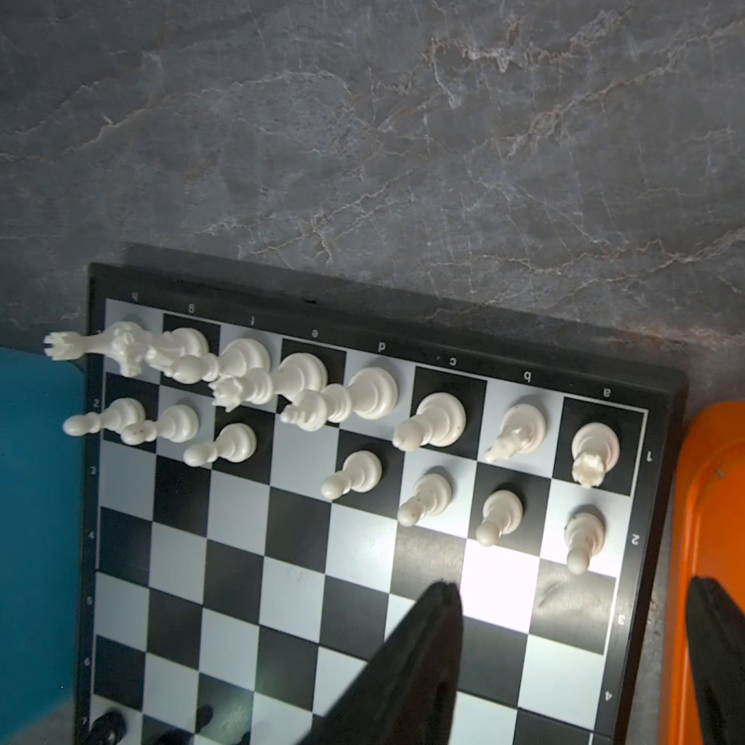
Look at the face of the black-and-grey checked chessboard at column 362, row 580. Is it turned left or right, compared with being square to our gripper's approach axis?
Left
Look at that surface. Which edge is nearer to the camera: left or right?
Right
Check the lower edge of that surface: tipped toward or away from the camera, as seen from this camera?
Away
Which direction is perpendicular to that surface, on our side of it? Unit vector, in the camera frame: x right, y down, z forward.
x=-0.56, y=0.12, z=-0.82
